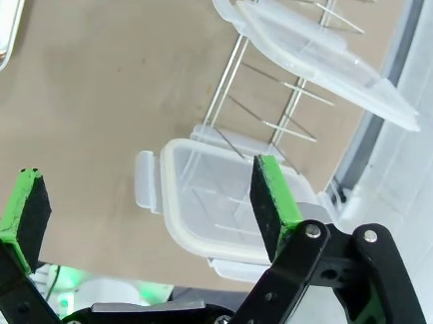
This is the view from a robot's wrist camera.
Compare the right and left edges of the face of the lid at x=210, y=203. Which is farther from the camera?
the right edge

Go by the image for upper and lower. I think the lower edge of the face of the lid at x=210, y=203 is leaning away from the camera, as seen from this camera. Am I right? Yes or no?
no

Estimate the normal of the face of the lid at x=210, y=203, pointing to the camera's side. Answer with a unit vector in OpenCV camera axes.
[0.52, -0.71, -0.47]

